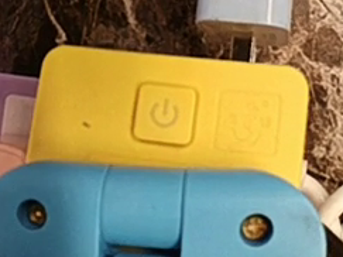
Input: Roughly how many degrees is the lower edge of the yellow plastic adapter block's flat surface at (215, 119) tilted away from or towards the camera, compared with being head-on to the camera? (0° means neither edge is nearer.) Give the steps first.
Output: Normal (right, down, forward): (-0.09, -0.08, -0.99)
Result: 6° towards
